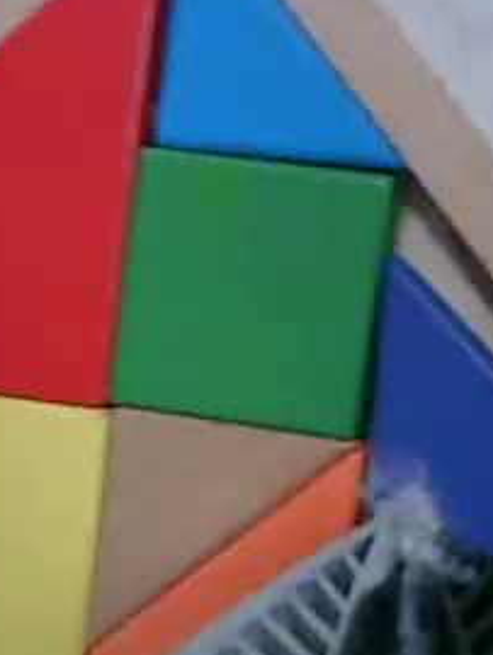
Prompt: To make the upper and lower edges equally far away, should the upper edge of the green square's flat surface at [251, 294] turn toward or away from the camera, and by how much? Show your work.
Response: Normal (right, down, forward): [-0.35, 0.02, -0.94]
Result: 0°.

